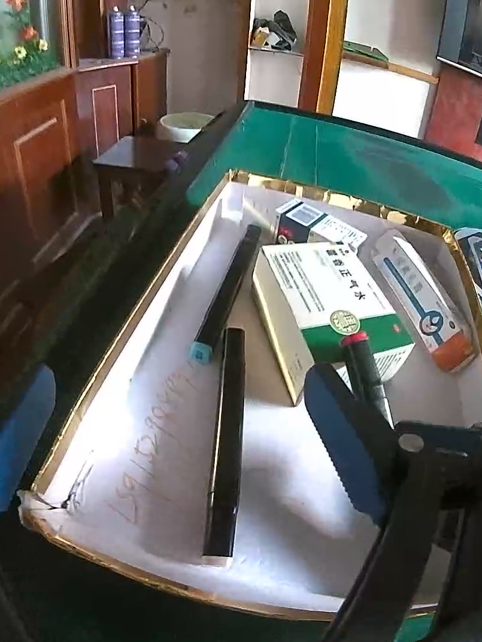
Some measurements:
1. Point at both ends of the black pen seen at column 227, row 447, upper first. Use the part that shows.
column 234, row 328 and column 216, row 565
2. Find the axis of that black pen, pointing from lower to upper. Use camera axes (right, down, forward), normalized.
x=0.01, y=-0.74, z=0.68
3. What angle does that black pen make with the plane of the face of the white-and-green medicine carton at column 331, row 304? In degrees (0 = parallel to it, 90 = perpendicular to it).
1°
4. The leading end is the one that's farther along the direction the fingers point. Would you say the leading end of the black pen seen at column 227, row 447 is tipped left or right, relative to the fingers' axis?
right
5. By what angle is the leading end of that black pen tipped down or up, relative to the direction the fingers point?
up by 24°
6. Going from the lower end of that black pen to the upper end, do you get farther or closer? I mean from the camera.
farther
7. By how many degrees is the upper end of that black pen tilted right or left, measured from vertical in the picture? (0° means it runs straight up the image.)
right by 4°
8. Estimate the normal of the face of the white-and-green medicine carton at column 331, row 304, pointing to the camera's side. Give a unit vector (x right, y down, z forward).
x=0.13, y=-0.66, z=-0.74
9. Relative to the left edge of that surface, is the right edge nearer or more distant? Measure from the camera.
more distant
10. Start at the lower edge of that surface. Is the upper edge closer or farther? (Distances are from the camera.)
farther
